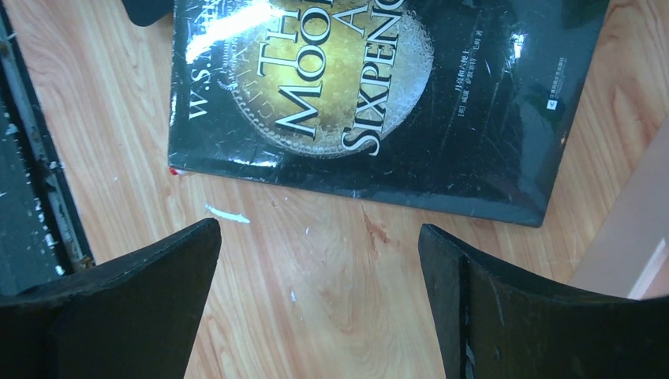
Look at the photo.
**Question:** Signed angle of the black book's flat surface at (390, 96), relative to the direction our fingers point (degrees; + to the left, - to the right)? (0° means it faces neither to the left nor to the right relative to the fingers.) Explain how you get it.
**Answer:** Normal (right, down, forward): (-0.07, 0.22, -0.97)
Fingers: (0.00, -0.77, 0.64)
Result: 5

